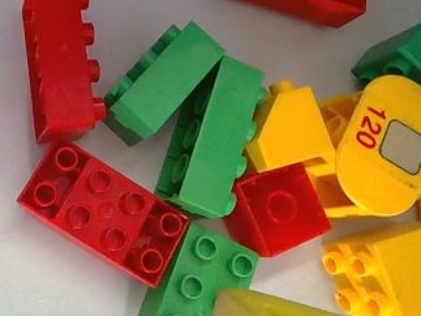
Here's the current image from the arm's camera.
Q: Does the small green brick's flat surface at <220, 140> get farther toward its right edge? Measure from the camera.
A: yes
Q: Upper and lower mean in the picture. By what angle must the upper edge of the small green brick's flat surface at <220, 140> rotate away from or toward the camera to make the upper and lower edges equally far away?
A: turn it toward the camera by 13°
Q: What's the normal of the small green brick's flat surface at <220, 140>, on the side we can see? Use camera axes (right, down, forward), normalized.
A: [0.44, -0.17, -0.88]
